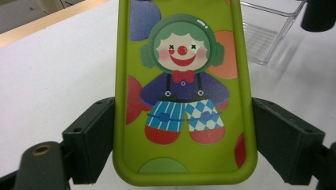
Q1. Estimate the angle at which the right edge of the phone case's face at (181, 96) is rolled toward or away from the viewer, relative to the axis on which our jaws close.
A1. Away from the viewer by 1°.

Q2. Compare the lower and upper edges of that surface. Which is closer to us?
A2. The lower edge.

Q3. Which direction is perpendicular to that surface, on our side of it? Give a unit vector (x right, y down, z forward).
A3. [0.02, -0.16, -0.99]

